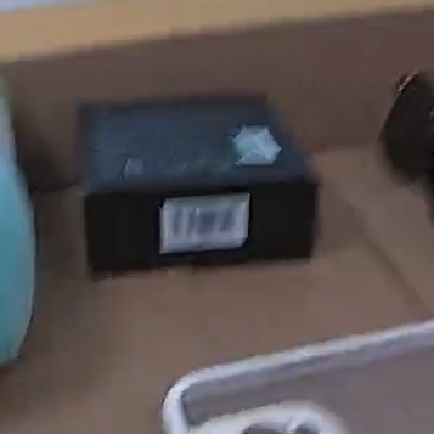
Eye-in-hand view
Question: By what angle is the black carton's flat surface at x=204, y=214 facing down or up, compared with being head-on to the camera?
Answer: 27° down

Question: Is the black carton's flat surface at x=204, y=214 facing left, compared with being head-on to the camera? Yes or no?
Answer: no

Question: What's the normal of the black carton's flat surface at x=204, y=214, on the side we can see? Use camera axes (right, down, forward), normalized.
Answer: x=0.18, y=0.45, z=-0.88

